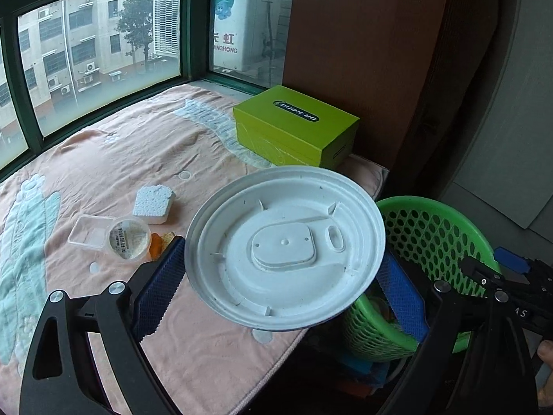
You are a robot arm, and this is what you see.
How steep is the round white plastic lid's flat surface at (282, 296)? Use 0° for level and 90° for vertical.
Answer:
16°
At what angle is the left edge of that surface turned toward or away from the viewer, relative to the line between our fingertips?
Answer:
away by 9°
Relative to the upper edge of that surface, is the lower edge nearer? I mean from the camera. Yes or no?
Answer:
yes
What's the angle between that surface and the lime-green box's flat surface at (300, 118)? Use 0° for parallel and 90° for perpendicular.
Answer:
10°
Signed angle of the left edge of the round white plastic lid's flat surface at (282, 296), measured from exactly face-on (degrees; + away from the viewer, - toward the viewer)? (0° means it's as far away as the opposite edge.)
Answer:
7
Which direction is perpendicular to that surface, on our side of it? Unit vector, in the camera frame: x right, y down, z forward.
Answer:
(-0.14, -0.52, -0.84)
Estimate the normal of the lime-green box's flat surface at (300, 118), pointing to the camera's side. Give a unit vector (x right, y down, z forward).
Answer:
(0.00, -0.60, -0.80)
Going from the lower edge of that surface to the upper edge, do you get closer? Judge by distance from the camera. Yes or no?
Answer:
no
